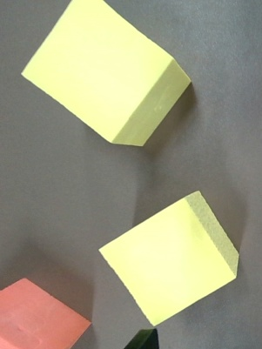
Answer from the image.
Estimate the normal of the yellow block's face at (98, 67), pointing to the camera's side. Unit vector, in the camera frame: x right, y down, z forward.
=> x=-0.32, y=0.06, z=-0.94
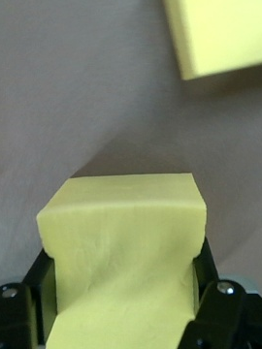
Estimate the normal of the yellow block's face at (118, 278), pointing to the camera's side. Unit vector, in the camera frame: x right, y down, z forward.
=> x=-0.07, y=0.20, z=-0.98
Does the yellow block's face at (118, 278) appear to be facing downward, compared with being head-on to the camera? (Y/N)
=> Y
